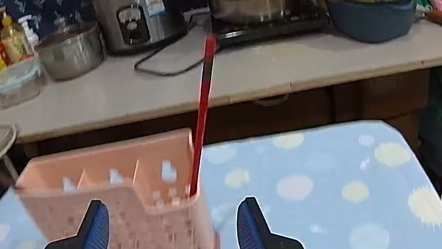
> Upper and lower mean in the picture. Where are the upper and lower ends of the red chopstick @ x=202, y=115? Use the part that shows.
x=211, y=34 and x=191, y=196
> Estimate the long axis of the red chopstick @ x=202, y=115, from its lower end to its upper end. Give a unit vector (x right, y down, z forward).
x=0.13, y=-0.97, z=-0.22
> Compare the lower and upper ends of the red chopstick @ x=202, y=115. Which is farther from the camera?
the lower end
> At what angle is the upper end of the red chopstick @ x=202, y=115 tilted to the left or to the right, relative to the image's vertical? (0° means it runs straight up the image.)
7° to the right
